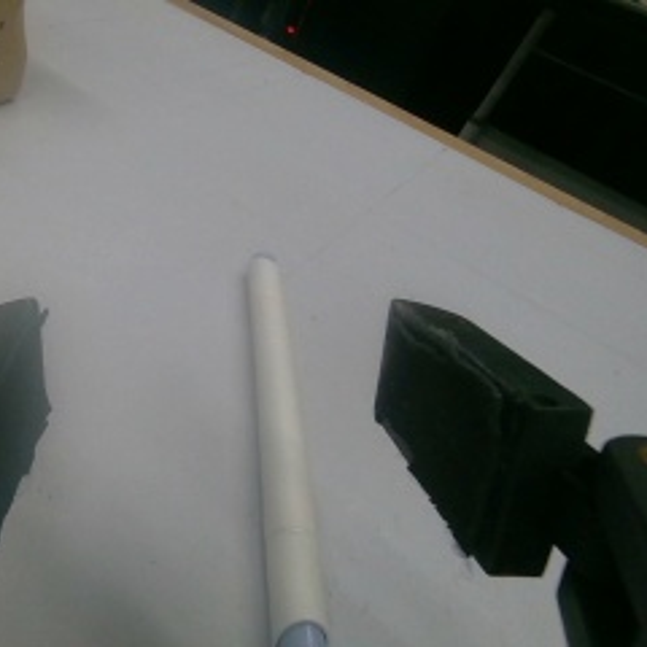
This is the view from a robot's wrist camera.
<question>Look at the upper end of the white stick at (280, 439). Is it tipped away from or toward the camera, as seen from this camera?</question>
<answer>away from the camera</answer>
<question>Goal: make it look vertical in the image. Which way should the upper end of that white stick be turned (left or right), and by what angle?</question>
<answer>turn it 6 degrees right</answer>
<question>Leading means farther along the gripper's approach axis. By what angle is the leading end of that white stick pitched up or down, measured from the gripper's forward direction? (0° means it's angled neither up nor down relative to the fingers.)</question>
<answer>23 degrees up</answer>
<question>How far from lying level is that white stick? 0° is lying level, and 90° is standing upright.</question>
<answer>1 degree</answer>
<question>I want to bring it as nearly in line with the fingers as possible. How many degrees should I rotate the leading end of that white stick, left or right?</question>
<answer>turn it 4 degrees left</answer>
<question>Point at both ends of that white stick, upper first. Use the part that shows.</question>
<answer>(260, 257) and (302, 646)</answer>
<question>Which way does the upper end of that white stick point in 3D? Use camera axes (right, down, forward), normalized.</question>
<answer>x=-0.14, y=-0.66, z=0.74</answer>
